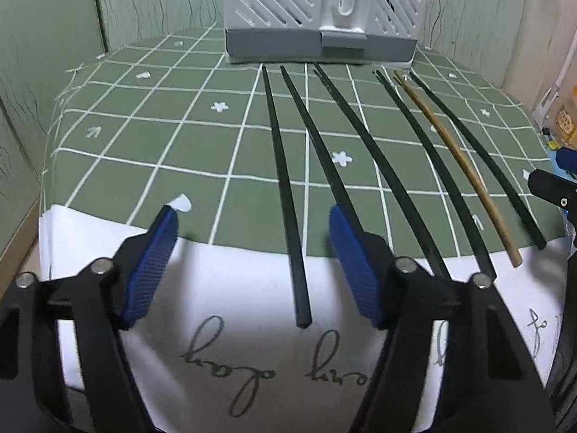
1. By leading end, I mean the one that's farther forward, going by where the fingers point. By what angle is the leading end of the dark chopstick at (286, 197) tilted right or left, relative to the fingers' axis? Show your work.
Ends: upper (263, 65); lower (305, 328)
Axis, lower to upper (right, down, forward): x=-0.13, y=-0.82, z=0.55
Fingers: x=-0.13, y=-0.51, z=0.85
Result: Left by 2 deg.
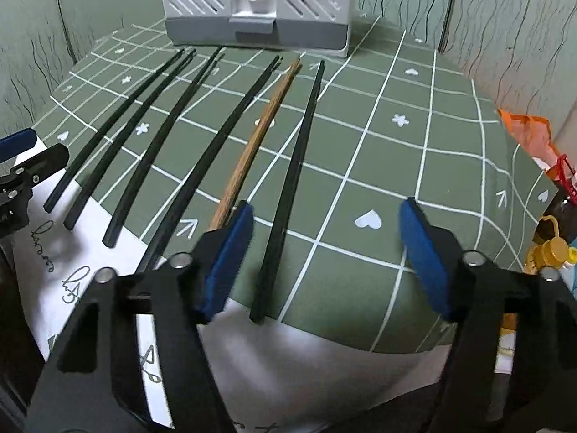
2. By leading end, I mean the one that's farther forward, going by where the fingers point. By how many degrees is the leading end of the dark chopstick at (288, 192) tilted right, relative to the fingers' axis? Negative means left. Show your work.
Ends: upper (323, 61); lower (256, 323)
Axis, lower to upper (right, down, forward): x=0.20, y=-0.85, z=0.48
Fingers: x=0.12, y=-0.52, z=0.85
Result: 8
